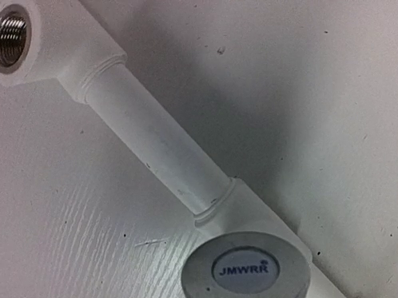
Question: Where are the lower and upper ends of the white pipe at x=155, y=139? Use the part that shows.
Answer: x=215, y=202 and x=97, y=75

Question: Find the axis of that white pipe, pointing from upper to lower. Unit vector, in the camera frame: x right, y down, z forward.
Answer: x=0.68, y=0.73, z=0.08

